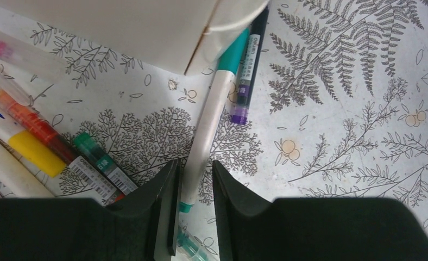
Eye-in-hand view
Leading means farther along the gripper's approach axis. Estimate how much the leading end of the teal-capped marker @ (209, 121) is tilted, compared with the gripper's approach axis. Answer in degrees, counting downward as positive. -42
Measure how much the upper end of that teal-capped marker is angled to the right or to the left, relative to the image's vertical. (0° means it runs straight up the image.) 18° right
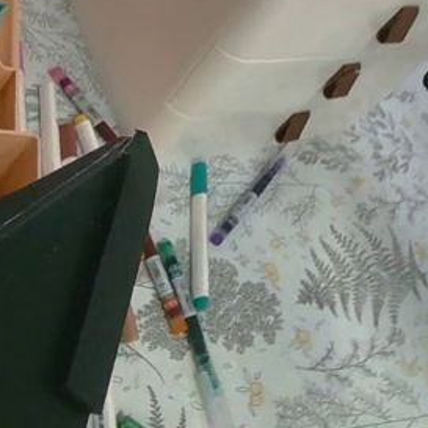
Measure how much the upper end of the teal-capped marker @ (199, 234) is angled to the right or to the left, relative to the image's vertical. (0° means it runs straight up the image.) 1° left
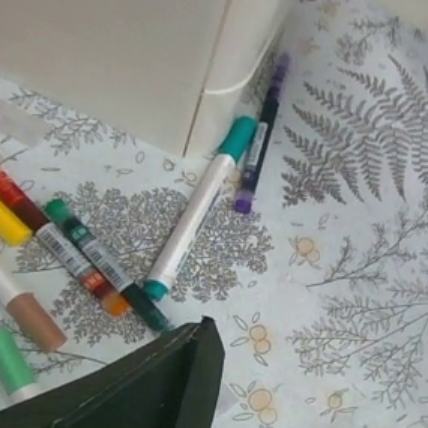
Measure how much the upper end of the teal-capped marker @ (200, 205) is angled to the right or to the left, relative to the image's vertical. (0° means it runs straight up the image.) 29° right
